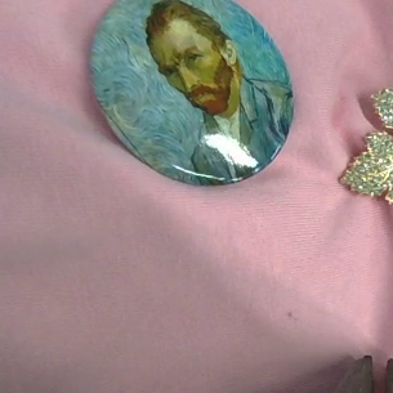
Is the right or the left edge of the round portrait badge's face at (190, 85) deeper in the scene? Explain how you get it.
Normal (right, down, forward): (0.25, -0.10, -0.96)
Result: right
